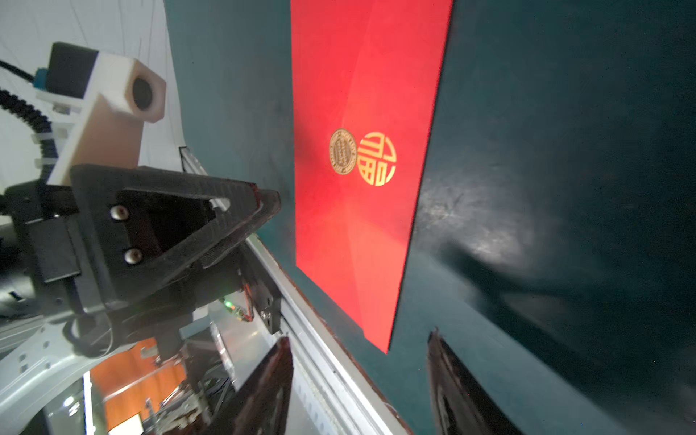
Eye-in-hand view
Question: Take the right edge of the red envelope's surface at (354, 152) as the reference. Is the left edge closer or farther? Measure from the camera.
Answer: Farther.

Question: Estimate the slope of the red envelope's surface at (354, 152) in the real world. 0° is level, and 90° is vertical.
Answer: 0°.

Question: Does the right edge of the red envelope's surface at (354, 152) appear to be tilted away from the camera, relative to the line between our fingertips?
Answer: No.

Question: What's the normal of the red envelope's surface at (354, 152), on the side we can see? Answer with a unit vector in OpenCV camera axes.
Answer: (-0.73, 0.25, -0.63)

